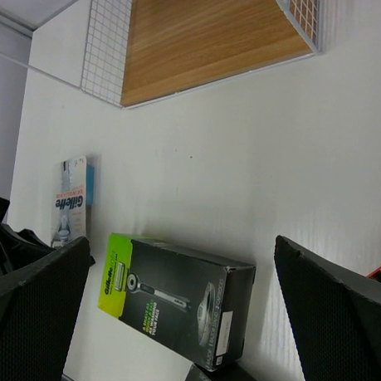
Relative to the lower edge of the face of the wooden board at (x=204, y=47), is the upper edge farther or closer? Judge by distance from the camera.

farther

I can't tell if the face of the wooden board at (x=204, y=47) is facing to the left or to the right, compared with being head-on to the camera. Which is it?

left

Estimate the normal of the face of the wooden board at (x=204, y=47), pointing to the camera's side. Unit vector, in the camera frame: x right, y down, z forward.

(-0.63, -0.15, -0.77)

